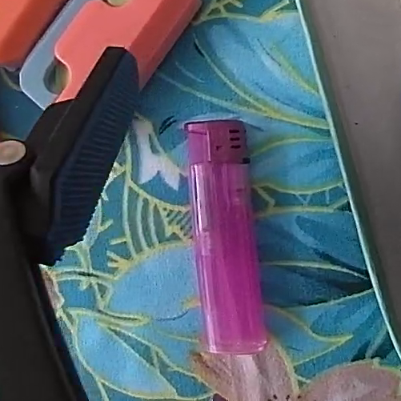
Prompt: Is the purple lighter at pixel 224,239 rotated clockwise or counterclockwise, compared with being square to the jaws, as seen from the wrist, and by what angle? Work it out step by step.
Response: Ends: upper 216,119; lower 234,356
Axis, lower to upper (right, down, forward): x=-0.04, y=-1.00, z=-0.07
Fingers: x=0.11, y=-0.74, z=0.67
Result: Counterclockwise by 6 degrees.

